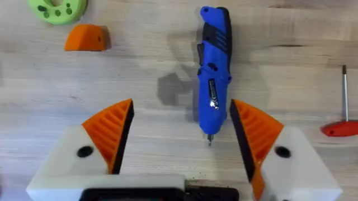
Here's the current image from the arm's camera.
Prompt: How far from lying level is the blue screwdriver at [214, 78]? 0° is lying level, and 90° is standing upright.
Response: 3°.

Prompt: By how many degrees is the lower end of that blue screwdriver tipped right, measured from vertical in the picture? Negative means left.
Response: -4

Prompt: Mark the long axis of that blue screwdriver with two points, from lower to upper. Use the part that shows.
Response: [209, 145] and [218, 6]

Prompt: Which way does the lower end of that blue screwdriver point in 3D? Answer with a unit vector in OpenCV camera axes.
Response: x=-0.04, y=0.98, z=0.19

